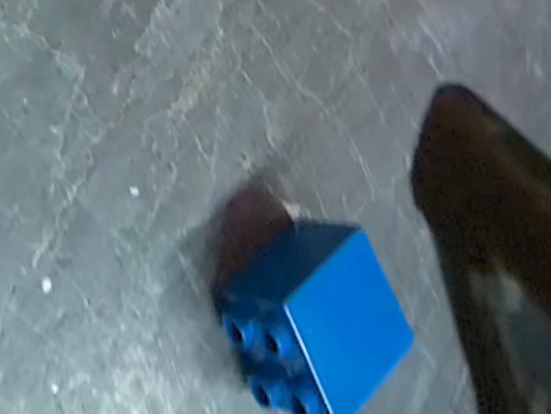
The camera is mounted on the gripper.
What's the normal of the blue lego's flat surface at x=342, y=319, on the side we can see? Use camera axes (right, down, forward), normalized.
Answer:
x=0.63, y=-0.01, z=-0.78
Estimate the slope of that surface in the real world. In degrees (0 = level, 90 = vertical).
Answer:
1°.
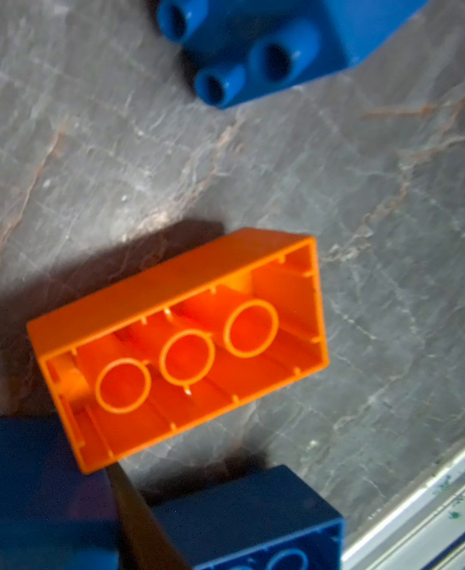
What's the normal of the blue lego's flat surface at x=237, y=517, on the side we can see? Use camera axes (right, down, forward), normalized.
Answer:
x=0.03, y=-0.89, z=-0.45
